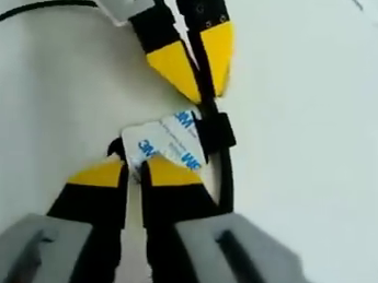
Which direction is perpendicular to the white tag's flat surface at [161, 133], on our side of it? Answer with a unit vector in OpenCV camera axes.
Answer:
[-0.01, -0.07, -1.00]
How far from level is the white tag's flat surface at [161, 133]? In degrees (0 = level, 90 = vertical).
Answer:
15 degrees
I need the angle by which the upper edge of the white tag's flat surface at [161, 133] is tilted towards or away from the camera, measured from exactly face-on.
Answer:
away from the camera by 6 degrees
